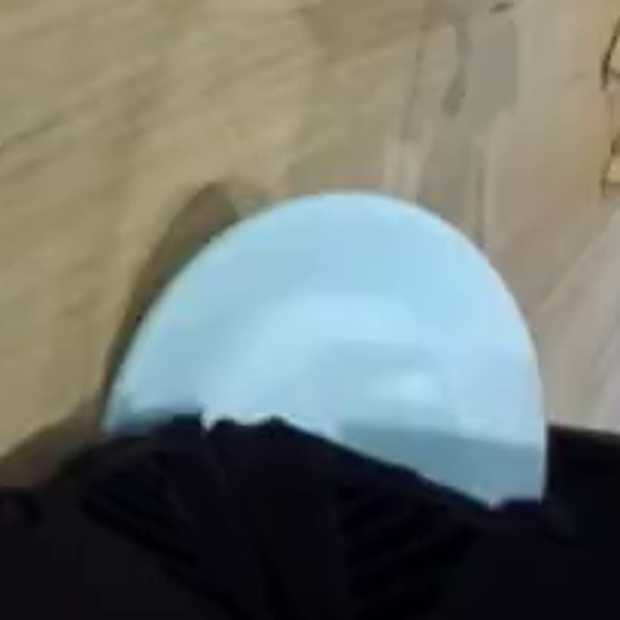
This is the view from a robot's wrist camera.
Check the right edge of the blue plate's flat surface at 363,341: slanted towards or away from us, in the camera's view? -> Away
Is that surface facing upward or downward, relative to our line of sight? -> Down
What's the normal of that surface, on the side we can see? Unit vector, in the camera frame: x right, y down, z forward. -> x=0.63, y=0.15, z=-0.76
